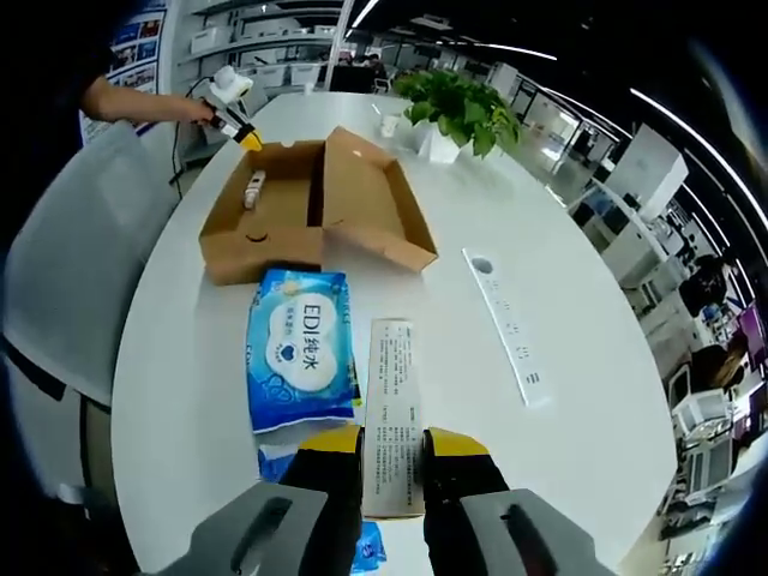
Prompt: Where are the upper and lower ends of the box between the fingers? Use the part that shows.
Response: (x=393, y=319) and (x=390, y=518)

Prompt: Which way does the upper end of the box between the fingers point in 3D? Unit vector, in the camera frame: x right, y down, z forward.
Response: (0.04, -0.69, 0.72)

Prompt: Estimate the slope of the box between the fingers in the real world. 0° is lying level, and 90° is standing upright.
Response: 7 degrees

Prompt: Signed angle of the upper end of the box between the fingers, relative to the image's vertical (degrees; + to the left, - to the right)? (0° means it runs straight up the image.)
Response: -1

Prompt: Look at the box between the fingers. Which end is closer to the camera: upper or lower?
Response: lower

